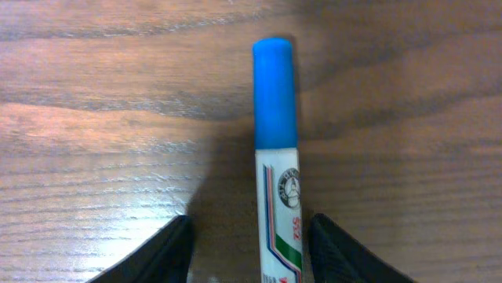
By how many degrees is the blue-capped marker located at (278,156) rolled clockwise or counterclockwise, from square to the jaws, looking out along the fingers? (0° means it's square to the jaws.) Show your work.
Ends: upper (274,38); lower (282,282)
Axis, lower to upper (right, down, forward): x=-0.02, y=-1.00, z=0.10
Fingers: x=0.00, y=-0.42, z=0.91
Result: counterclockwise by 2 degrees
